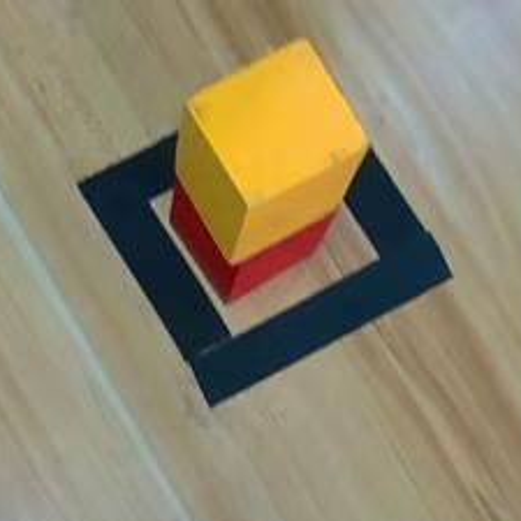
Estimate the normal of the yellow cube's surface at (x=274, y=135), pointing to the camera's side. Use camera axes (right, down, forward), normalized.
[0.16, -0.39, -0.91]

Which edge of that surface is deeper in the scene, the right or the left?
Right.

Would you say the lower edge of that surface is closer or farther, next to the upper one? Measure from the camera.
Closer.

